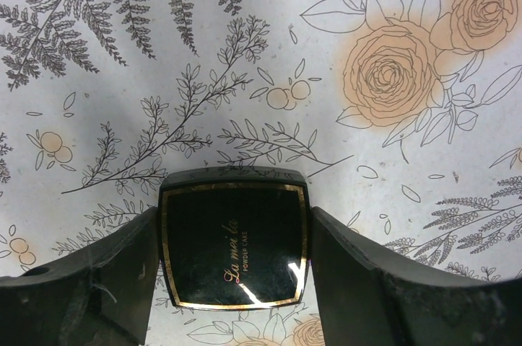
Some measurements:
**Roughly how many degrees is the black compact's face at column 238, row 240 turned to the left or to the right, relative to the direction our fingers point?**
0 degrees

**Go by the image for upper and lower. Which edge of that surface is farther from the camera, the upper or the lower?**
lower

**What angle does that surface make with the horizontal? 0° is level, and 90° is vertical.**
5 degrees

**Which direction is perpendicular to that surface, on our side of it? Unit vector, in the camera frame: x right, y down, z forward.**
x=0.07, y=0.20, z=-0.98

